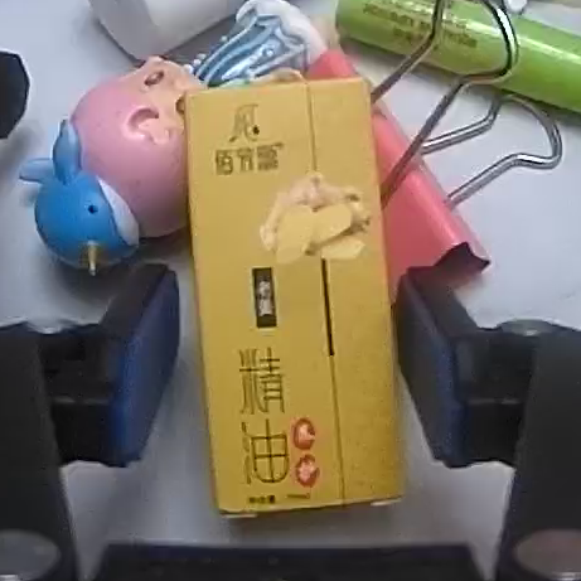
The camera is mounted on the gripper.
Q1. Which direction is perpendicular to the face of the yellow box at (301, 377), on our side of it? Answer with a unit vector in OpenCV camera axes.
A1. x=0.00, y=-0.02, z=-1.00

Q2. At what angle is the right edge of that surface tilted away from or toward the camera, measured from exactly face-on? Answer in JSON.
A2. {"direction": "away", "degrees": 1}

